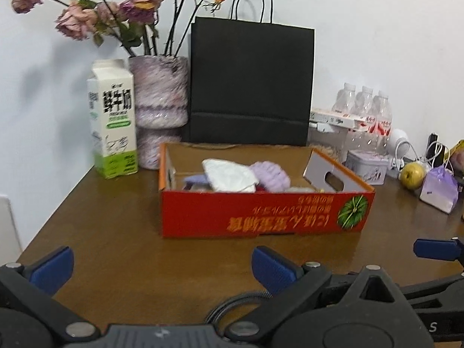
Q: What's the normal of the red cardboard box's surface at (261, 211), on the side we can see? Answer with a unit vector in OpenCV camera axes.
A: x=0.21, y=0.41, z=-0.89
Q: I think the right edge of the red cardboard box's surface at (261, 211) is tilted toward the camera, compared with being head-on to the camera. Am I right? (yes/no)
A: No
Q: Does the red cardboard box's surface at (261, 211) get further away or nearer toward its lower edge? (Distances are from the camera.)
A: Further away
